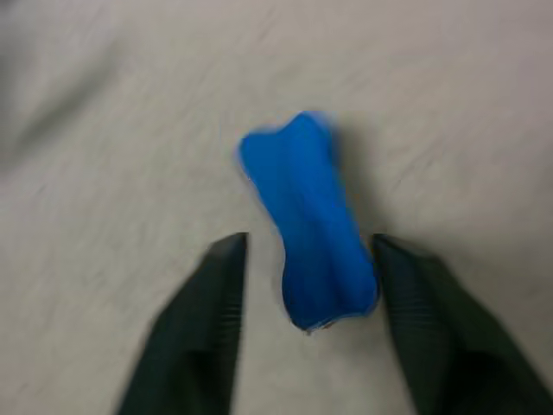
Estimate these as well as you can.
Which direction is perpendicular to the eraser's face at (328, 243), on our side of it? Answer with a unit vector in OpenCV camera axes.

(-0.34, -0.35, -0.87)

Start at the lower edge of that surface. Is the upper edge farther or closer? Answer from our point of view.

farther

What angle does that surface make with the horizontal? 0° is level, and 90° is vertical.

12°

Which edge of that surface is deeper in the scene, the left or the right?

the left edge

